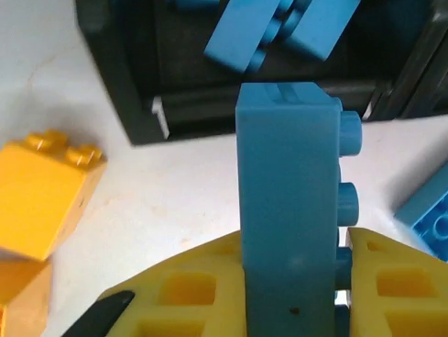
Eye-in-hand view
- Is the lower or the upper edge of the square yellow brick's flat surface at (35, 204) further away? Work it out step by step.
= Normal (right, down, forward): [0.09, 0.17, -0.98]
Result: Lower.
